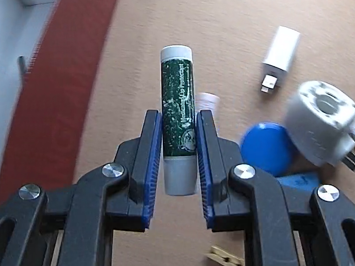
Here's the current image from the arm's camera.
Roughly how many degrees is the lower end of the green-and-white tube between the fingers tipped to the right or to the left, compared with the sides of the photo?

to the right by 1 degree

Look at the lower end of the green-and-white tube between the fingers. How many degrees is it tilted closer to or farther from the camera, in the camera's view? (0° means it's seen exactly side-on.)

closer to the camera by 2 degrees

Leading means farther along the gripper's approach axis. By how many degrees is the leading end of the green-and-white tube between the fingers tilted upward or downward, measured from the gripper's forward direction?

upward by 58 degrees

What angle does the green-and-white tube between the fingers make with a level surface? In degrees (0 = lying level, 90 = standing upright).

15 degrees

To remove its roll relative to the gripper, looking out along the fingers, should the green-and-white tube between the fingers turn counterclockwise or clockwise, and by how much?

turn it clockwise by 1 degree

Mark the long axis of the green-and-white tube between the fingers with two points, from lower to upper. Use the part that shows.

x=180, y=195 and x=177, y=45

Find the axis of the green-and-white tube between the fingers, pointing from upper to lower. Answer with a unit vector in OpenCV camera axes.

(0.02, 1.00, 0.01)

